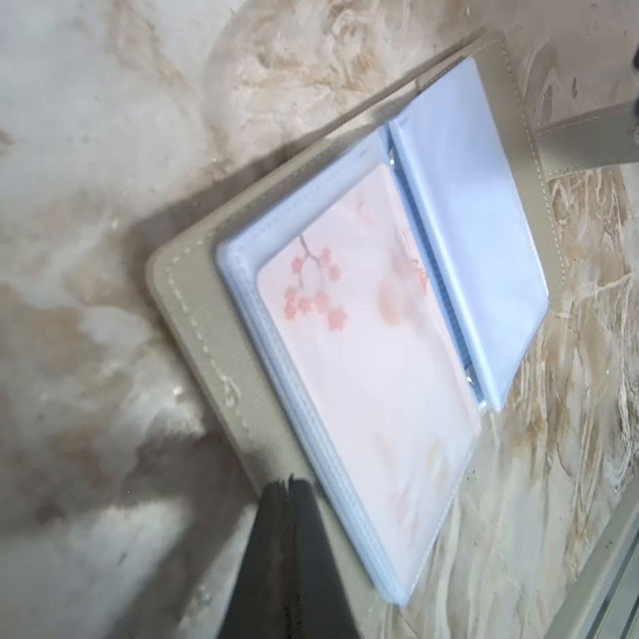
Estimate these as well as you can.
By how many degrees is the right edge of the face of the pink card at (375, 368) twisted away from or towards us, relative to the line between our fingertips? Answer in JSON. {"direction": "away", "degrees": 41}
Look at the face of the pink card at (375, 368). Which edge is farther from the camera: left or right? the right edge
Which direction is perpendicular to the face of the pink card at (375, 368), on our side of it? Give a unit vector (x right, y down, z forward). [0.71, 0.02, -0.70]
